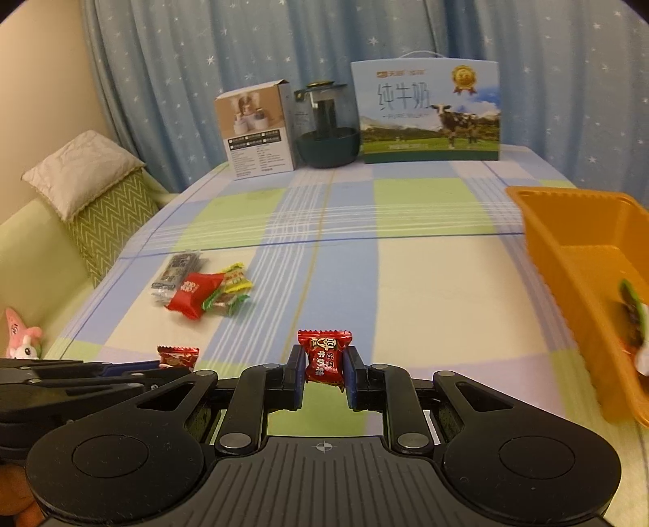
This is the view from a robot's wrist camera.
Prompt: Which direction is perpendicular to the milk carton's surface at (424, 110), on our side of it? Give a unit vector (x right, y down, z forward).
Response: [-0.14, 0.56, -0.82]

